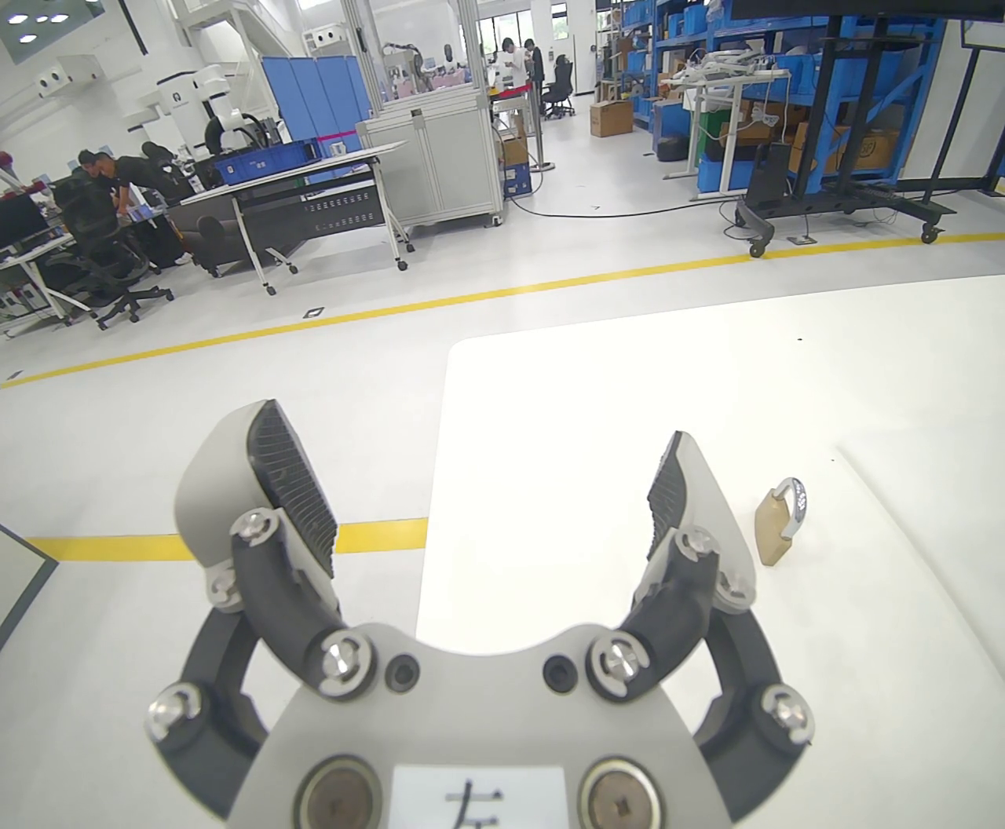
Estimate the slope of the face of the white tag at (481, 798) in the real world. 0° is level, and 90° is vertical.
14°

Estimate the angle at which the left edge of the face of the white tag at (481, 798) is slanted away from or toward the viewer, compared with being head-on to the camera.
Toward by 4°

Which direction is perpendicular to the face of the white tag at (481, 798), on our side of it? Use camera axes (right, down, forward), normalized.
(0.11, -0.73, -0.68)

